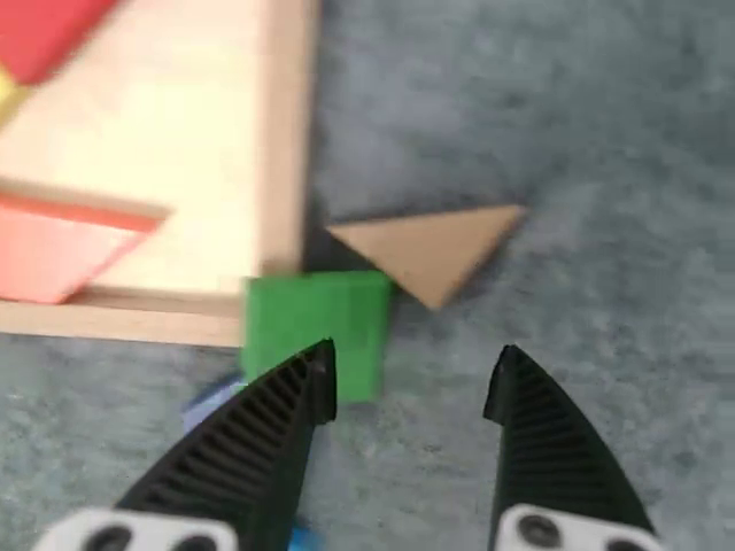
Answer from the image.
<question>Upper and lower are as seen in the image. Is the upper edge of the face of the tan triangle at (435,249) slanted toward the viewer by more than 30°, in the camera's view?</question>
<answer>No</answer>
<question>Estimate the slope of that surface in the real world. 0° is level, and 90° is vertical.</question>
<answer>1°</answer>
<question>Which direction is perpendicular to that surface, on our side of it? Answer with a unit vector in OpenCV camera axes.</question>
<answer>[0.00, 0.37, -0.93]</answer>
